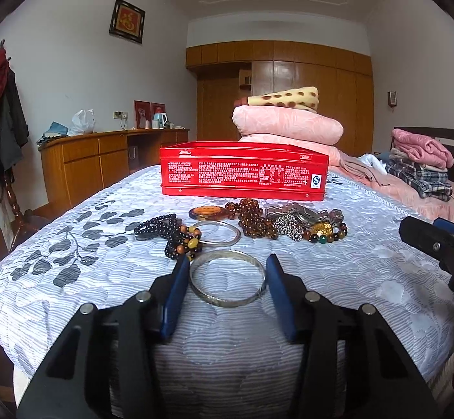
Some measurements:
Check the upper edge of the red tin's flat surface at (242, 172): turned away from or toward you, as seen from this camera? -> Toward me.
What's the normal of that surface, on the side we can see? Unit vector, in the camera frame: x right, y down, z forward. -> (-0.05, 0.36, -0.93)
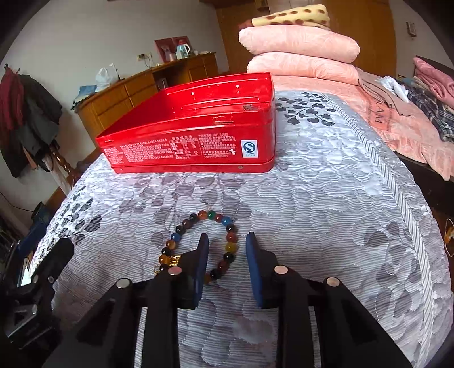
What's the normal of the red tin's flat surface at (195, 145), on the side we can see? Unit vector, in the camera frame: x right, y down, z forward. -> (-0.22, 0.70, -0.68)
